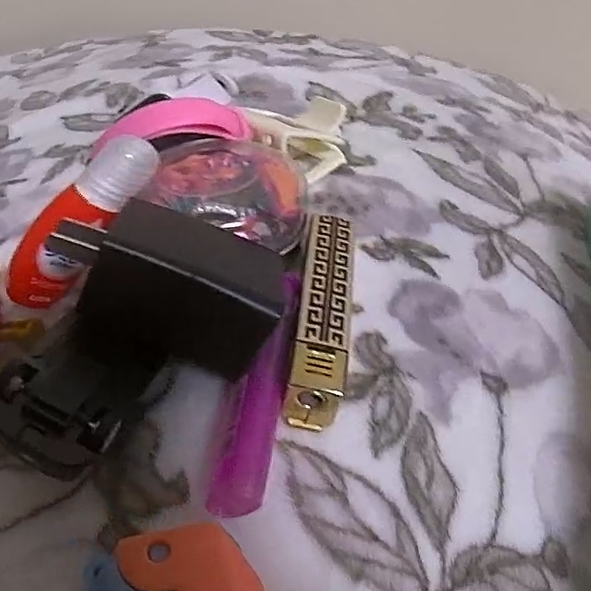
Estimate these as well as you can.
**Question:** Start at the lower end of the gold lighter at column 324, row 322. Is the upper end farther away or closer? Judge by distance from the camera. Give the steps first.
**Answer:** Ends: upper column 334, row 215; lower column 310, row 429
Axis, lower to upper (right, down, forward): x=0.12, y=-0.71, z=0.69
Result: Farther away

